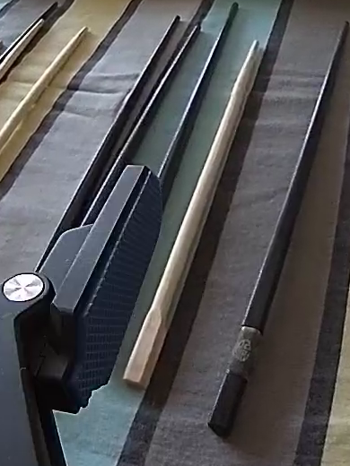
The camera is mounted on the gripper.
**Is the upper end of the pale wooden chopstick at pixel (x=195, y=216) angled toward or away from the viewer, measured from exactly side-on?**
Away.

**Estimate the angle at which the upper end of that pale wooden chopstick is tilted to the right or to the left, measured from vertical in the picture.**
20° right.

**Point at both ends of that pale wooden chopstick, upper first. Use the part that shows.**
(x=258, y=43) and (x=134, y=386)

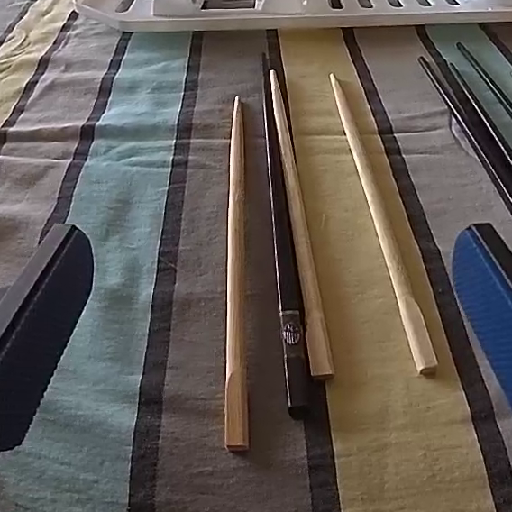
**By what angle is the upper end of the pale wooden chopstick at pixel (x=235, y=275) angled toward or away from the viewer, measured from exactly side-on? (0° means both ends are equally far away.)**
46° away.

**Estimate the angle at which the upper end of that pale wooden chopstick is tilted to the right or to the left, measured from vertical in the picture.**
0°.

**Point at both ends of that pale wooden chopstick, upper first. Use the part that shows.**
(x=238, y=96) and (x=236, y=451)

